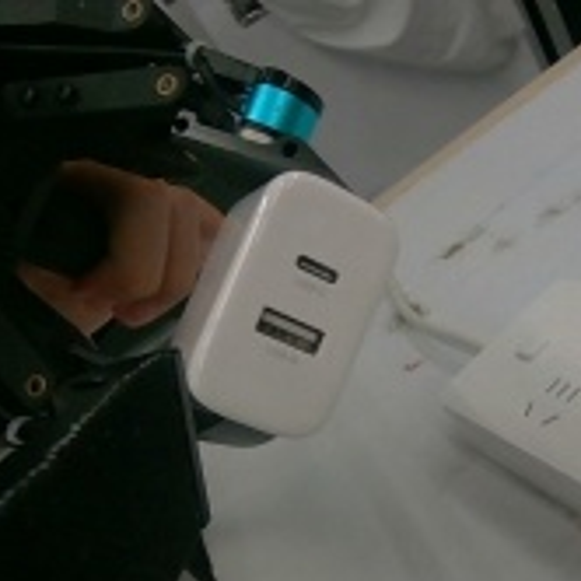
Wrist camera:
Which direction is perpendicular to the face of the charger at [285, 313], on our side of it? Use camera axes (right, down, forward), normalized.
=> [0.16, -0.03, -0.99]
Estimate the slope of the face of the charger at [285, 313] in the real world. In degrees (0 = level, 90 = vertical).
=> 74°.
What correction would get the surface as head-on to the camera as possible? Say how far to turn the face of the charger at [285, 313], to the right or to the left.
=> Turn it 9° left.
